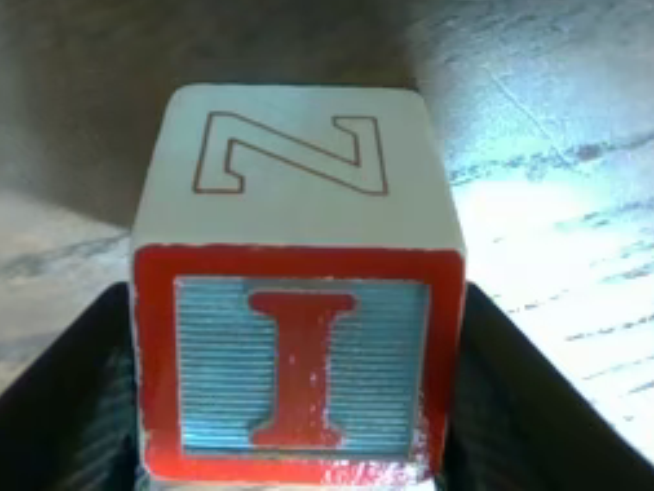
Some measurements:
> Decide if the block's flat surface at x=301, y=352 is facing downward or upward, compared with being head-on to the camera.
Down.
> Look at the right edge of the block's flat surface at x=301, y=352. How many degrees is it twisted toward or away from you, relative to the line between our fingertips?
2 deg toward.
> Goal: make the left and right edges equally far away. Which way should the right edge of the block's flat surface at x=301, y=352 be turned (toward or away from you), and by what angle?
Turn it 2 deg away from me.
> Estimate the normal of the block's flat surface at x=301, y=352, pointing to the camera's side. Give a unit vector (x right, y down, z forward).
(0.00, 0.50, -0.87)
